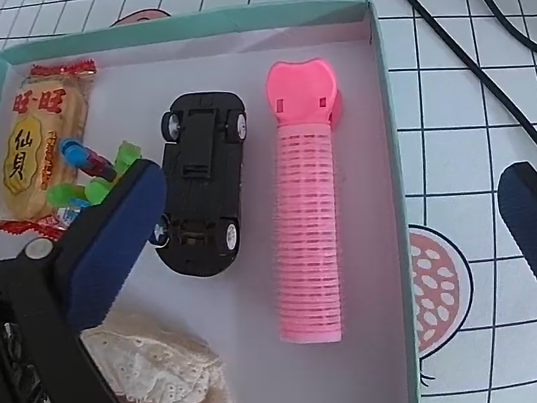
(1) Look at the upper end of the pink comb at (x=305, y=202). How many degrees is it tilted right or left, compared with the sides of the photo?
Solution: 1° left
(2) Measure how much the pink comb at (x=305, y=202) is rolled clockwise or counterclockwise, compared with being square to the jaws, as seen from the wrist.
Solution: 2° counterclockwise
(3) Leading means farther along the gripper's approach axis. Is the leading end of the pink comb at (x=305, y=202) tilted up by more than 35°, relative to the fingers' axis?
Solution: yes
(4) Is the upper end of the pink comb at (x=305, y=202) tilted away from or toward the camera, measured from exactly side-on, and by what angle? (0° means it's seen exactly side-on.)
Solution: 6° away from the camera
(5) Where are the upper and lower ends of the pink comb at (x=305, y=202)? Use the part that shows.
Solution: (x=303, y=59) and (x=309, y=342)
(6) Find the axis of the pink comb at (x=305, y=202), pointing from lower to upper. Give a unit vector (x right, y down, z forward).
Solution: [0.01, -0.99, 0.10]
